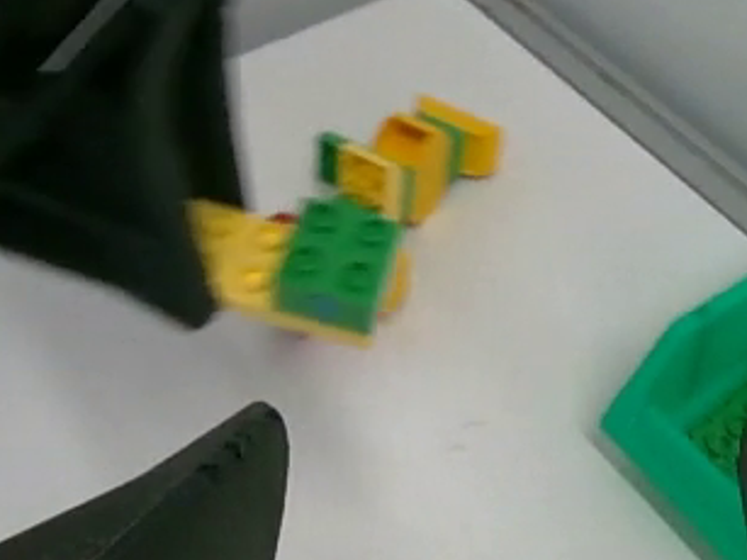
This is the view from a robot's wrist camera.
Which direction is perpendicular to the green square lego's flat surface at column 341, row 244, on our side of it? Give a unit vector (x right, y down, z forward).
(0.02, -0.53, -0.85)

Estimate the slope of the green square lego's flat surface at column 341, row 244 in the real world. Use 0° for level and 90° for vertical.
9 deg

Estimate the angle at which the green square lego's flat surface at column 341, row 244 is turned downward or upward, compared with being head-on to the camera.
upward by 34 deg

